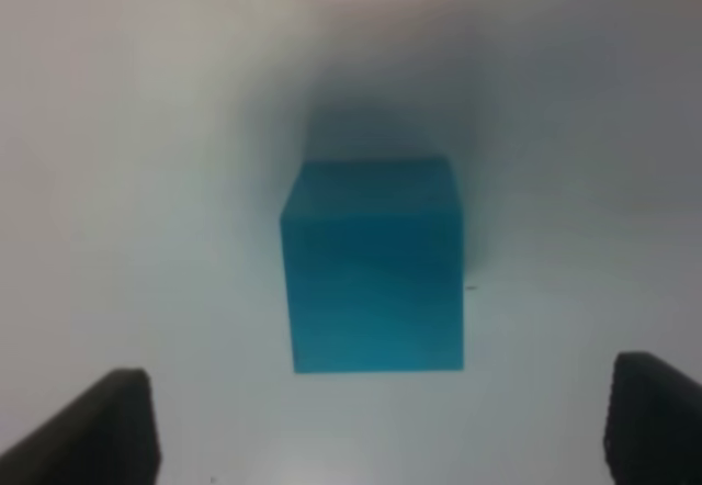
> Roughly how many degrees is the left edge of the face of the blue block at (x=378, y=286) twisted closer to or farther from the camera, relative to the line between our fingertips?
Farther by 3°
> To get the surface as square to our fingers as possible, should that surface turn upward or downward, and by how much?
0°
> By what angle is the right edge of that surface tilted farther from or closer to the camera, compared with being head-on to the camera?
0°
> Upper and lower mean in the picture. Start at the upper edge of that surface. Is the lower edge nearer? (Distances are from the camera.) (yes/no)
No
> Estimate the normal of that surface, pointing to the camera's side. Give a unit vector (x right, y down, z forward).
x=-0.05, y=0.40, z=-0.91
